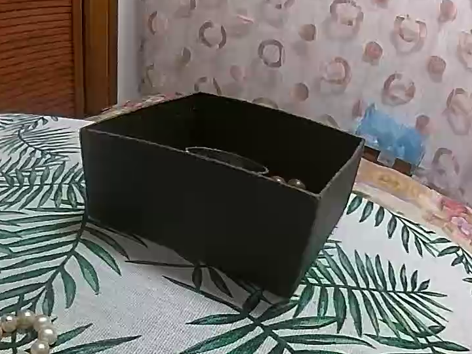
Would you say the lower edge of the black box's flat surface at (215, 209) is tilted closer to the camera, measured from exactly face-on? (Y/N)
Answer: N
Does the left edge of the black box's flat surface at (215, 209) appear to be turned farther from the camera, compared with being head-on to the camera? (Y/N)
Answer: Y
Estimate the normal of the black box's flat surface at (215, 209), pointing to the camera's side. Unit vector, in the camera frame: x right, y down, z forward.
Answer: [-0.42, 0.33, -0.85]
